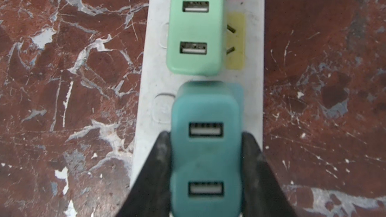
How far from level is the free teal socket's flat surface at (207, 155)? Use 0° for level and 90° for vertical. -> 8°
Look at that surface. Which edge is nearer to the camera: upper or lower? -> The upper edge
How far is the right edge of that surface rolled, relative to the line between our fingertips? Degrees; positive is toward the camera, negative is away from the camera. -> 0
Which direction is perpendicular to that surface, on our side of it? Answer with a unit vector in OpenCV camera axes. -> [-0.03, 0.22, -0.97]
